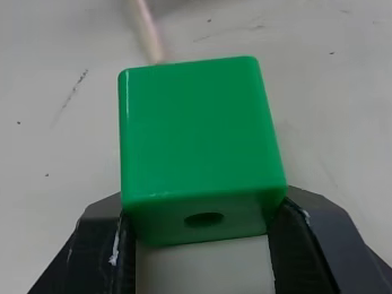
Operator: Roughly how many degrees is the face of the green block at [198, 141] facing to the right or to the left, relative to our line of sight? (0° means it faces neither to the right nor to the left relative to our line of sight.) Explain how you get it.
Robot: Normal (right, down, forward): x=0.00, y=-0.46, z=-0.89
Result: 0 degrees.
